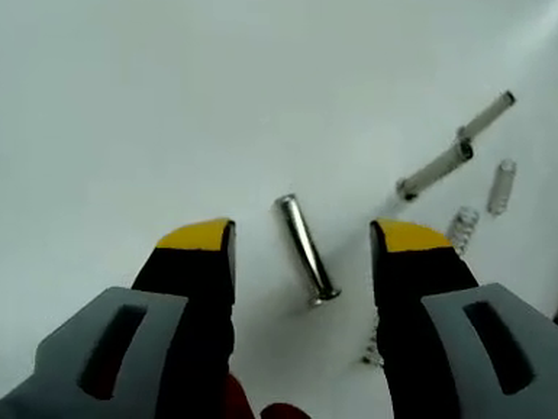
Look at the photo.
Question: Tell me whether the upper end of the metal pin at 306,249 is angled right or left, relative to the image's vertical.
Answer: Left

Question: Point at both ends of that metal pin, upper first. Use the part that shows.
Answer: 285,195 and 327,301

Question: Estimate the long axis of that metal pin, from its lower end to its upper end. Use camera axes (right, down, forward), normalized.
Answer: (-0.31, -0.91, 0.28)

